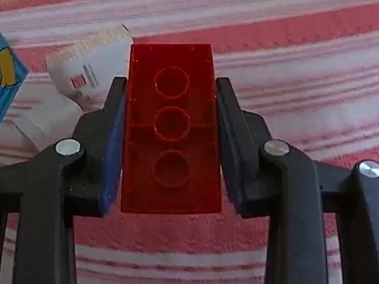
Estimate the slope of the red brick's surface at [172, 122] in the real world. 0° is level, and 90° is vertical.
29 deg
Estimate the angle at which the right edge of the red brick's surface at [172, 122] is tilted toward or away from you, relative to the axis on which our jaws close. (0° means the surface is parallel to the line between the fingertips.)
6 deg toward
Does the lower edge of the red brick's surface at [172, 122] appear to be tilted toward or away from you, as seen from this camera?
Toward
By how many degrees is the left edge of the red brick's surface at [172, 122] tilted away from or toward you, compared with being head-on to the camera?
6 deg away
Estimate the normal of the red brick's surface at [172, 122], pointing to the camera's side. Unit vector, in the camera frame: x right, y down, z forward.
x=-0.05, y=-0.17, z=-0.98
